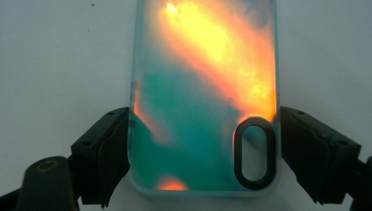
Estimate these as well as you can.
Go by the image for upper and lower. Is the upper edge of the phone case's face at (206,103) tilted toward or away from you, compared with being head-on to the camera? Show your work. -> Normal (right, down, forward): [0.00, -0.13, -0.99]
Result: away
